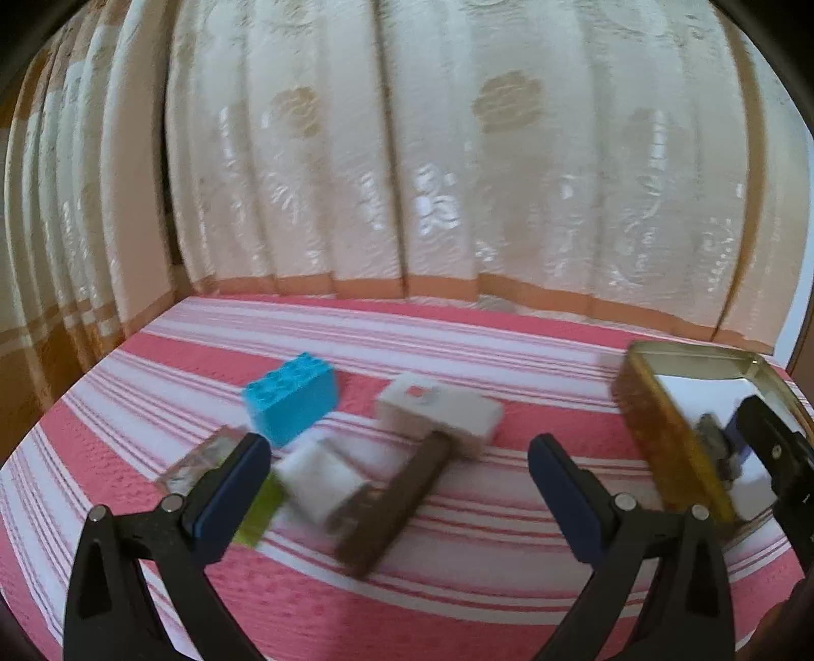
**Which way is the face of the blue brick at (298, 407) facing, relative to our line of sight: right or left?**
Right

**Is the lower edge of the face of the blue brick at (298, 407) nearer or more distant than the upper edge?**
More distant

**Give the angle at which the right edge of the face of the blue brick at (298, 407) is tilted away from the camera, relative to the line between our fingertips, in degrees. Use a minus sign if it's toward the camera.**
52

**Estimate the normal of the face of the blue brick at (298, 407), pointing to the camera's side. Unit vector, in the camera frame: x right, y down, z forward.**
[0.80, 0.26, -0.53]

